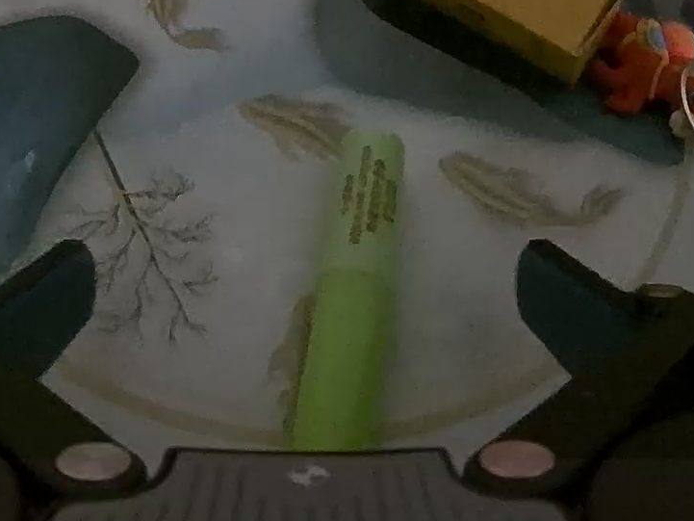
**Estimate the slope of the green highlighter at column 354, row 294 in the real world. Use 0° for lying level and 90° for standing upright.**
2°.

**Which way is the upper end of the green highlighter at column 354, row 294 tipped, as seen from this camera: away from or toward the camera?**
Away from the camera.

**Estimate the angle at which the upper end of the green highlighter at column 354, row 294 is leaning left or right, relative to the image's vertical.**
Right by 7°.

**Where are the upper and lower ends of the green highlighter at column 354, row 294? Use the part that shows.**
column 373, row 130 and column 332, row 456

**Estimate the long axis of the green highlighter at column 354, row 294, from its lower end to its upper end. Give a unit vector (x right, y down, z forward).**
(0.12, -0.90, 0.41)

